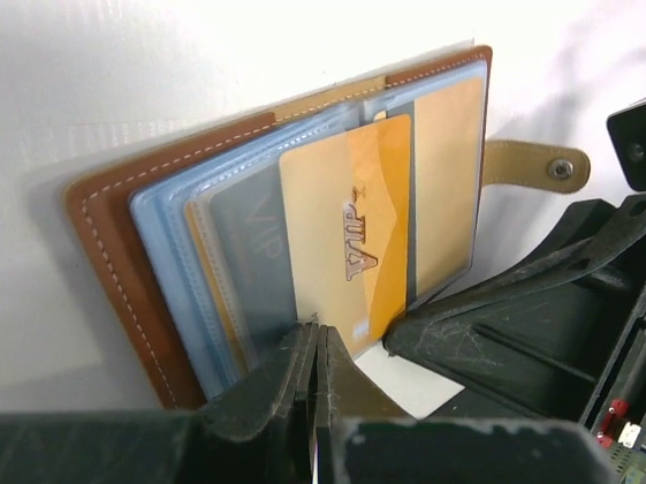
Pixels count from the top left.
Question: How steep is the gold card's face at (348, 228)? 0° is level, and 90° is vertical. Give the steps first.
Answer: Normal (right, down, forward): [0.64, 0.33, -0.69]
Up: [0.65, 0.29, -0.70]
Result: 2 degrees

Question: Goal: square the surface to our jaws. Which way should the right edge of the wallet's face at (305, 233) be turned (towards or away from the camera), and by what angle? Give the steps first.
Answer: Normal (right, down, forward): [0.64, 0.33, -0.69]
Line between the fingertips: [1.00, 0.01, -0.03]
Result: Turn it towards the camera by 42 degrees

